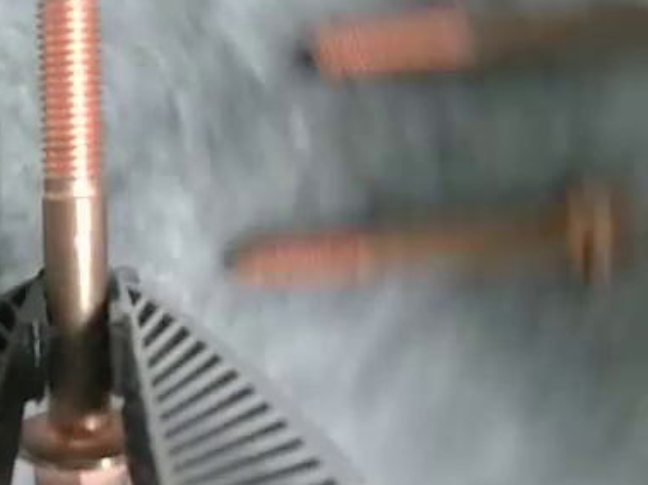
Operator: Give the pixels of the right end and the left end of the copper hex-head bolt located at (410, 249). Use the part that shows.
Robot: (624, 226) and (229, 269)
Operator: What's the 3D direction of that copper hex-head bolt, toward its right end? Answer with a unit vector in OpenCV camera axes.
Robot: [0.99, -0.13, 0.09]
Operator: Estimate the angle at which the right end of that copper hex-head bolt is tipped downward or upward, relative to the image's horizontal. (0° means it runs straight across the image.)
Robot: 6 degrees up
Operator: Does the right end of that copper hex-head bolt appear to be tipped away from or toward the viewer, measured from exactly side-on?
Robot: away
